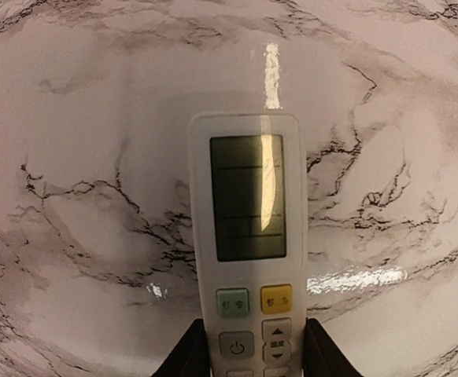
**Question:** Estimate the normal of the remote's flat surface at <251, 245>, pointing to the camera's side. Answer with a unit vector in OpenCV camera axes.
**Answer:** (-0.03, 0.03, -1.00)

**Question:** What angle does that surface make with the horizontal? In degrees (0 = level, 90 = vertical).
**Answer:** 3 degrees

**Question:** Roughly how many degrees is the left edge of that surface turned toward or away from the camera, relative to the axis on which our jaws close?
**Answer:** 5 degrees toward

